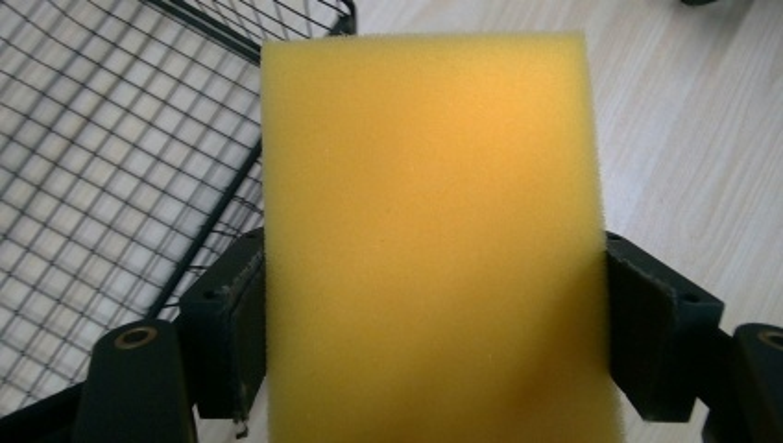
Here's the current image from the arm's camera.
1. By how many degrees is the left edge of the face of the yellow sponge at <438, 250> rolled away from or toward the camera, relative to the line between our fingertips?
1 deg toward
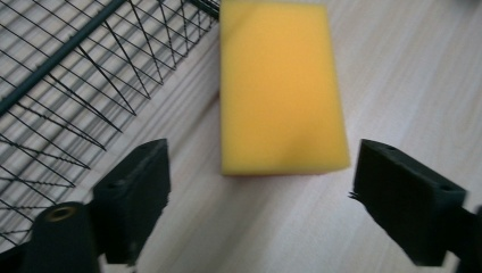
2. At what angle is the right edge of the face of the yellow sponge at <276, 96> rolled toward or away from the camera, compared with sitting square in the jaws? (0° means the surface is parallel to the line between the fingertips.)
6 deg away
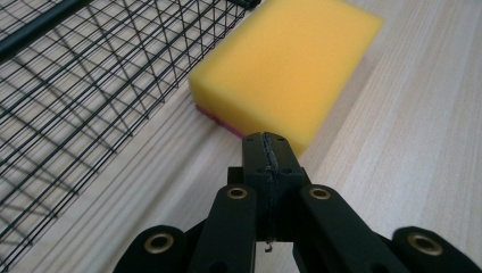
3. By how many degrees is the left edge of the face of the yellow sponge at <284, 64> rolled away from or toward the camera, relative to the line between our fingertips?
3 deg toward
